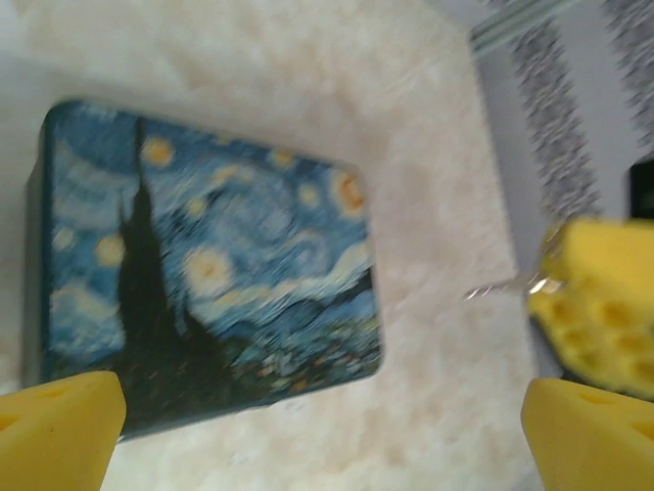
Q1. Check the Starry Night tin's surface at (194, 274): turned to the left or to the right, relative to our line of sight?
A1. Right.

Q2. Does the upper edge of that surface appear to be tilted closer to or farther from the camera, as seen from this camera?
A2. Farther.

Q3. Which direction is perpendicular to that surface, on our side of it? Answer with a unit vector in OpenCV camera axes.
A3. [0.68, -0.20, -0.70]

